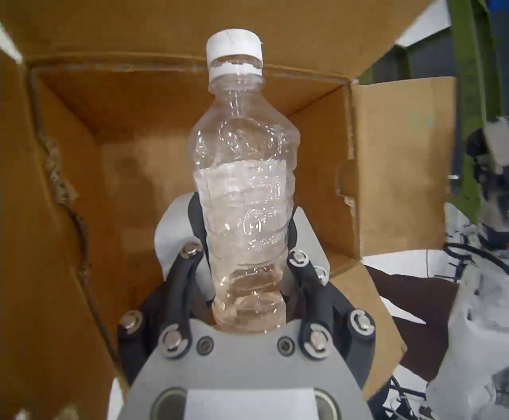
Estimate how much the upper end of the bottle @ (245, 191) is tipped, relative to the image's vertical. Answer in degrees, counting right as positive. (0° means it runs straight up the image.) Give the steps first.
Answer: Ends: upper (234, 28); lower (255, 332)
Result: -4
